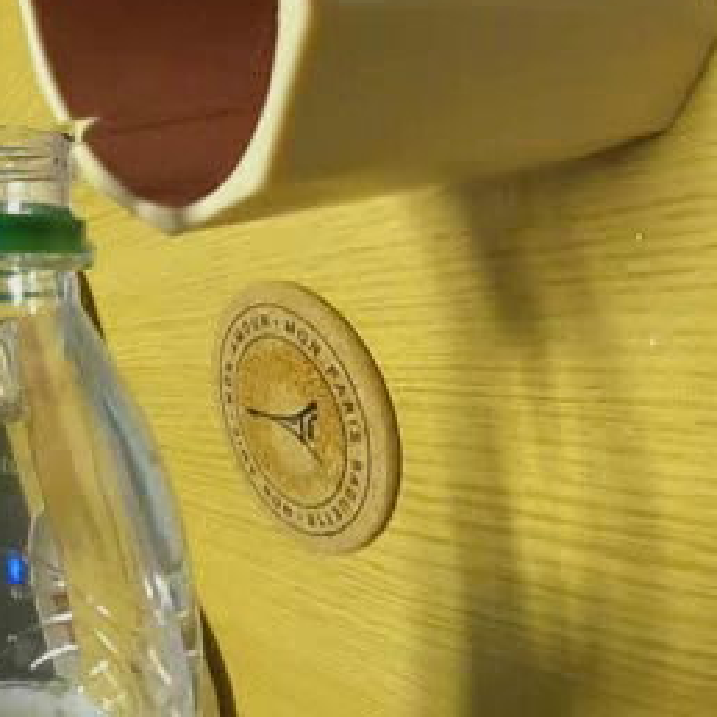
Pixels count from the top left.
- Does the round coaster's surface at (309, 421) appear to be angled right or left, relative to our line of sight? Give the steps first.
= Normal (right, down, forward): x=-0.79, y=0.19, z=-0.59
Result: left
